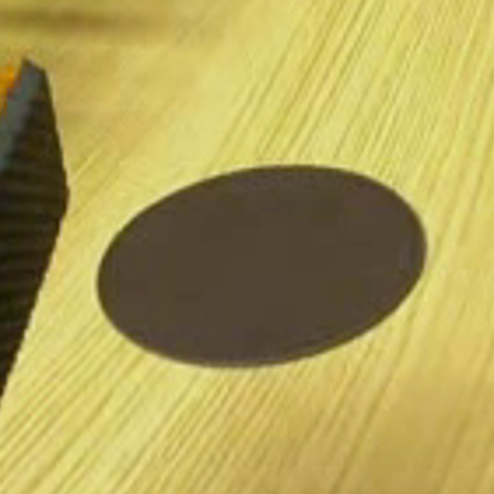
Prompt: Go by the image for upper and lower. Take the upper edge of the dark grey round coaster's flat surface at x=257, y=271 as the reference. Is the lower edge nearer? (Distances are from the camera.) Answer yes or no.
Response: yes

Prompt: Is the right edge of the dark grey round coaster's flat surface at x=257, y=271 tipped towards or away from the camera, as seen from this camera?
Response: towards

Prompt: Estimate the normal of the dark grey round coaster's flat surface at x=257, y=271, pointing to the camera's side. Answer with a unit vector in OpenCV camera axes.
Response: (-0.23, -0.66, -0.71)

